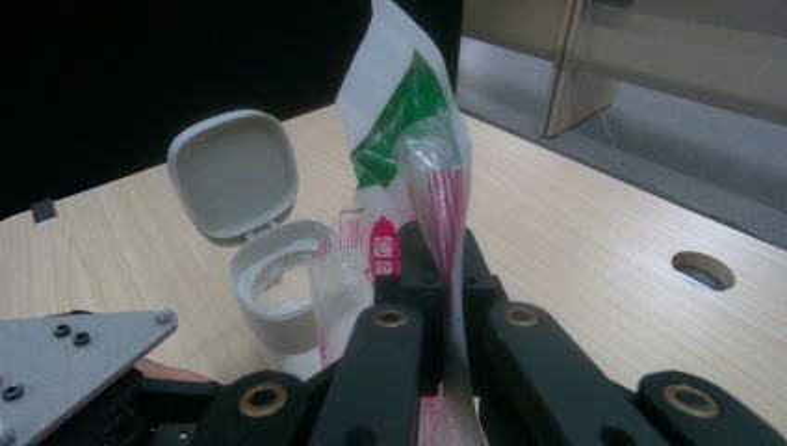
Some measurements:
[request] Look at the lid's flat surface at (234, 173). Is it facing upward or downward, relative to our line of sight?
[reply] down
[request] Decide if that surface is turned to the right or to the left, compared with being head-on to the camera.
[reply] right
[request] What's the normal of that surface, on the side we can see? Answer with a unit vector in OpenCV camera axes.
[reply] (0.68, 0.42, -0.60)
